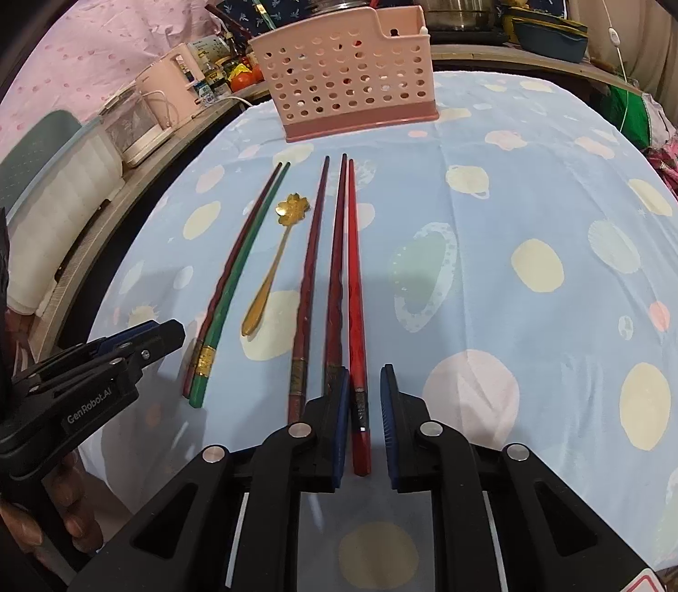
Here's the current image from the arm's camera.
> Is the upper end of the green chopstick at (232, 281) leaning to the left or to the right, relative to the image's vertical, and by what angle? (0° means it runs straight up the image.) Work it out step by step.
Ends: upper (289, 162); lower (194, 407)
Result: To the right by 21 degrees.
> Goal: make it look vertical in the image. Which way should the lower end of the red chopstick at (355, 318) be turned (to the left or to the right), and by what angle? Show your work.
Ends: lower (363, 476); upper (351, 160)
Result: Turn it to the left by 2 degrees.
